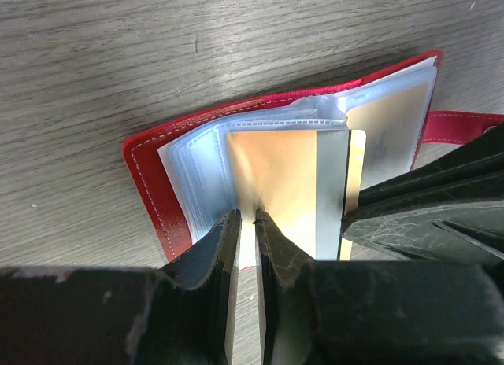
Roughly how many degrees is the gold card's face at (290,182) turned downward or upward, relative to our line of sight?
down by 35°

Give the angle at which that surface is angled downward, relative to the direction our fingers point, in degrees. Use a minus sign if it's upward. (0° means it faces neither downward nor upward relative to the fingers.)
-16

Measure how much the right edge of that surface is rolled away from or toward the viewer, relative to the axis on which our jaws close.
away by 4°

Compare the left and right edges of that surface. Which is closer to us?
left

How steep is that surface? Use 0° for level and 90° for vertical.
21°

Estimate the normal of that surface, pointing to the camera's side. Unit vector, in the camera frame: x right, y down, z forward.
(0.08, 0.57, -0.82)

